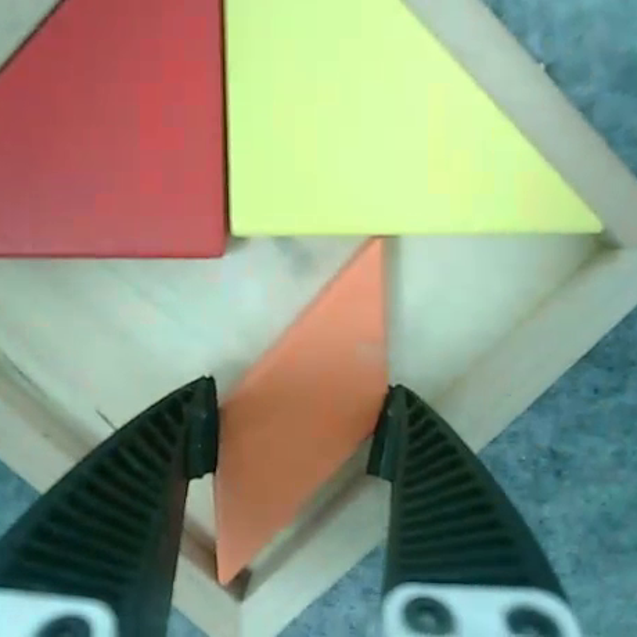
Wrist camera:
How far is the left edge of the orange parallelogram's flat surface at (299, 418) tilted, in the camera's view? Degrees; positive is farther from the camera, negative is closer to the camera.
-3
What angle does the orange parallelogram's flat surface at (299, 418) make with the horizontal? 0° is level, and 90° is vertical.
3°.
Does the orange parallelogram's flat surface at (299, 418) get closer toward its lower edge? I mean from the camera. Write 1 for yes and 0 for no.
0
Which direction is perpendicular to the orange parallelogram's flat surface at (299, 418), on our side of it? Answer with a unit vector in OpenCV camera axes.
[0.08, 0.18, -0.98]
